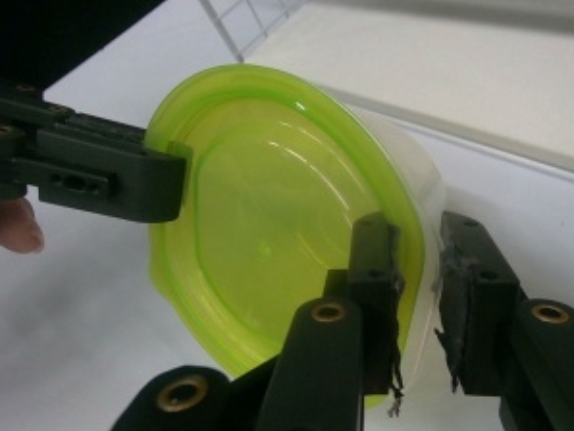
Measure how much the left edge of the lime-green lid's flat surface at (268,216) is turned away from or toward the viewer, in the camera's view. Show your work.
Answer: Normal (right, down, forward): x=-0.43, y=0.11, z=-0.90
Result: 28° away
